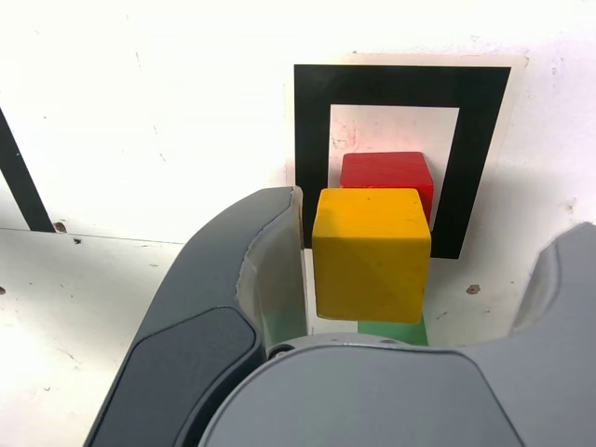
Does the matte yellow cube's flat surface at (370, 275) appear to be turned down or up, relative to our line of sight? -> down
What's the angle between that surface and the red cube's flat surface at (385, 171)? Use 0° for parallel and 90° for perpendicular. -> 80°
